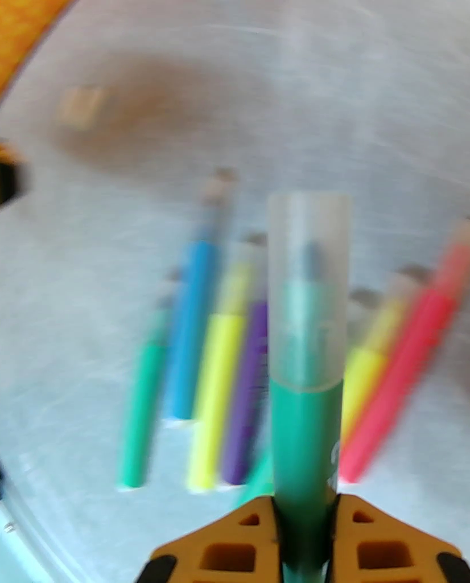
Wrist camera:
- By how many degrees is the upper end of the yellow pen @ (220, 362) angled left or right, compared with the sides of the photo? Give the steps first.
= Ends: upper (249, 232); lower (198, 492)
Result: Right by 11 degrees
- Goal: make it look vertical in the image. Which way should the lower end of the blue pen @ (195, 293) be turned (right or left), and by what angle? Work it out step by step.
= Ends: lower (175, 420); upper (224, 168)
Result: Turn it right by 11 degrees
